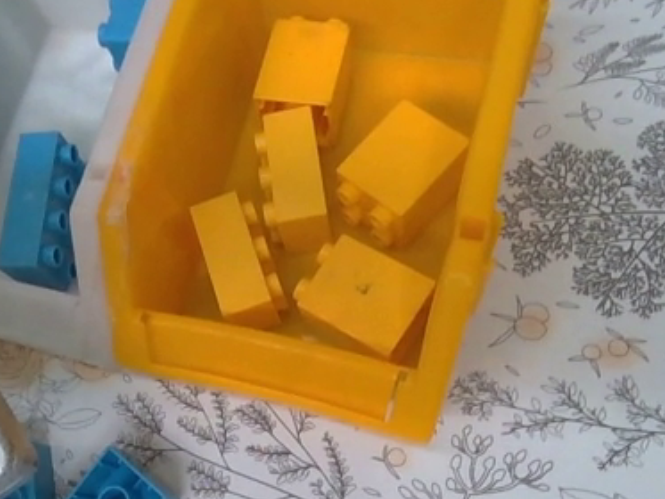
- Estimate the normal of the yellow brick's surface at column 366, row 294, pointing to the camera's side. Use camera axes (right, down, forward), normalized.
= (-0.11, -0.39, -0.91)
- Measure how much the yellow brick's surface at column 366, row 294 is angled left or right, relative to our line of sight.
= 4 degrees left
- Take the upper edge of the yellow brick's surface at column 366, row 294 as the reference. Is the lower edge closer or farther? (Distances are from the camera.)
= Closer
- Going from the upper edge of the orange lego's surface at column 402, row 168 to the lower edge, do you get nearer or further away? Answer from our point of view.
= Nearer
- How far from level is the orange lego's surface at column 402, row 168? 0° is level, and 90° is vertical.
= 1 degree
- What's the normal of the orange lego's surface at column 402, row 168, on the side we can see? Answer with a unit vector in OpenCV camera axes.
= (-0.08, -0.40, -0.91)
